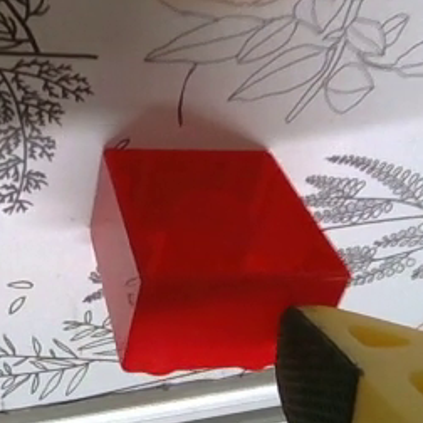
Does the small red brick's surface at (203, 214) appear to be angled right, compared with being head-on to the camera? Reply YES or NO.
YES
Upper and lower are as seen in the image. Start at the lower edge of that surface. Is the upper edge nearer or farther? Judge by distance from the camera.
farther
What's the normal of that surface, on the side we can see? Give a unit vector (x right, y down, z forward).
x=0.23, y=-0.71, z=-0.67
